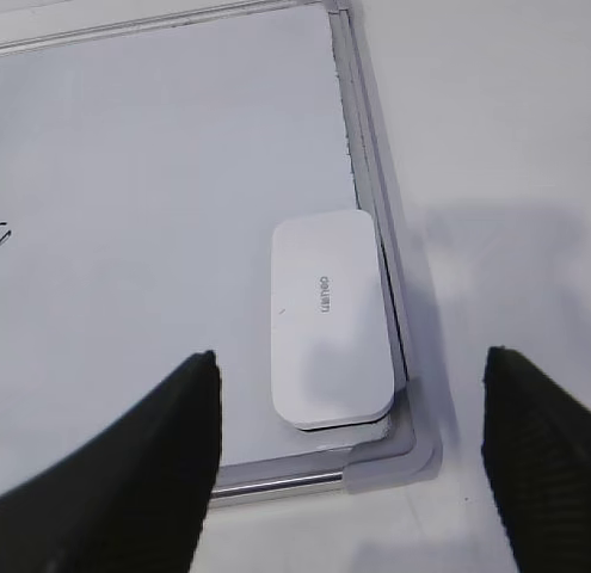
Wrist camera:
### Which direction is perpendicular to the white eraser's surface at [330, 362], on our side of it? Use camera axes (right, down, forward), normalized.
[-0.18, -0.55, -0.81]

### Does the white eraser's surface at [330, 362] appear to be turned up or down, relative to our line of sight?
up

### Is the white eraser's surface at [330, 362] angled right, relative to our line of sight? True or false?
false

